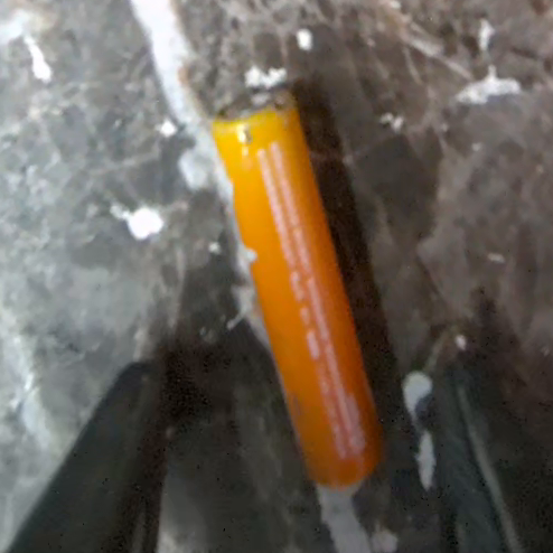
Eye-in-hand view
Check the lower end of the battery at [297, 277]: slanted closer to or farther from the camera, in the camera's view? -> farther
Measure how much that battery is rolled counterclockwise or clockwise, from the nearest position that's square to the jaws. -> 15° CCW
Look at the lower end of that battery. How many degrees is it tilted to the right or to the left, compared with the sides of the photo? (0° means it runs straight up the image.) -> 14° right
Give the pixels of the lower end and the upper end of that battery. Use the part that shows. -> [350, 487] and [253, 96]
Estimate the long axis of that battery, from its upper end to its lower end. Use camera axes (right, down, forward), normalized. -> [0.25, 0.86, 0.45]
